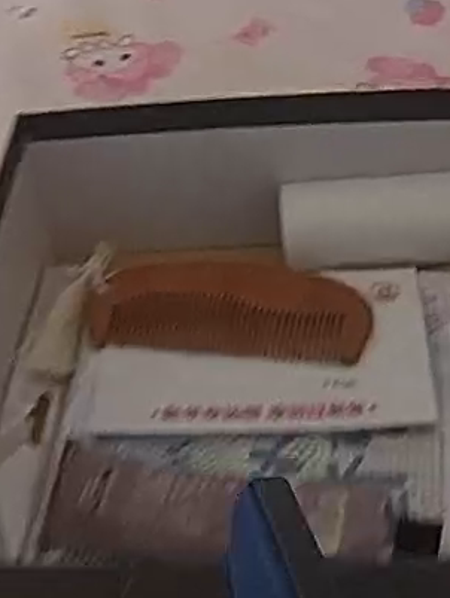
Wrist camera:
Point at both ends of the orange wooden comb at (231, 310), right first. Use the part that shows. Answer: (373, 321) and (88, 298)
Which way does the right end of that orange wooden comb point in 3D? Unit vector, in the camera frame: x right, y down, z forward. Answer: x=0.98, y=0.08, z=-0.19
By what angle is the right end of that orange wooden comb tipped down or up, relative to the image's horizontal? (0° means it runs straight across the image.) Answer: 5 degrees down
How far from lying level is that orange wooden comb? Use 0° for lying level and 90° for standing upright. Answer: 4 degrees
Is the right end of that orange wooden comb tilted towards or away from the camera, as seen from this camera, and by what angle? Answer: 11 degrees towards
